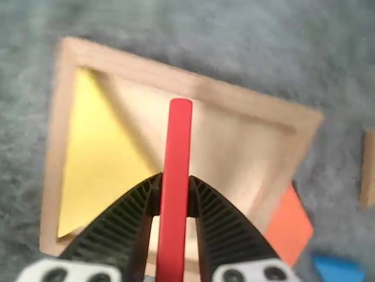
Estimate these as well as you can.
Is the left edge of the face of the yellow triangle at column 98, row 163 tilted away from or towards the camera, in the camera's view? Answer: away
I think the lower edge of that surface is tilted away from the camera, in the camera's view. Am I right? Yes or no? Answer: yes
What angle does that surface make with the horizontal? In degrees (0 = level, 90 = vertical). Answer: 4 degrees
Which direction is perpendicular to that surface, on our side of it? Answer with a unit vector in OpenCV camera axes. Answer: (-0.10, 0.33, -0.94)
